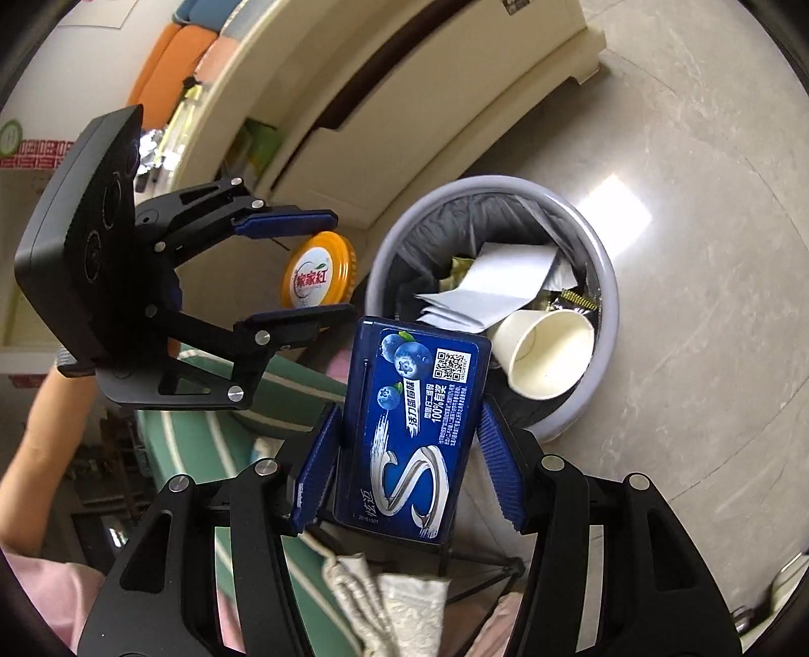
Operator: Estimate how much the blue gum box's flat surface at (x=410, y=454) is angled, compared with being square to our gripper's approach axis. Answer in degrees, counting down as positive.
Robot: -16
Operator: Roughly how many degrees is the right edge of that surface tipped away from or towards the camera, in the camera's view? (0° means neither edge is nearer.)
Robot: Towards by 7°.
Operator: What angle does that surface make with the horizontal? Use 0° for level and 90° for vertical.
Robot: 29°.
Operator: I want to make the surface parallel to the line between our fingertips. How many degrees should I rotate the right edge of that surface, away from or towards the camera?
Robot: Turn it away from the camera by 7°.
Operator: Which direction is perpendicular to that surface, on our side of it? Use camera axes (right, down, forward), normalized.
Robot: (-0.14, -0.02, -0.99)
